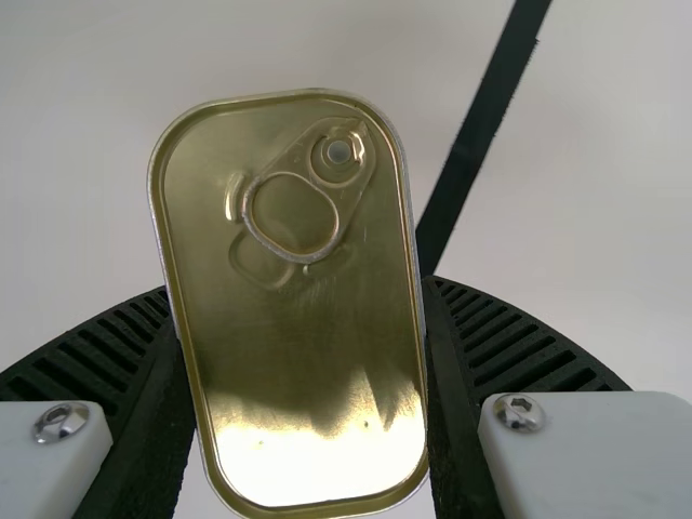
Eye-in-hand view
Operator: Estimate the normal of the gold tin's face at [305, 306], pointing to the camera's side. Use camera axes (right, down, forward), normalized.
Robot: (0.05, 0.05, -1.00)
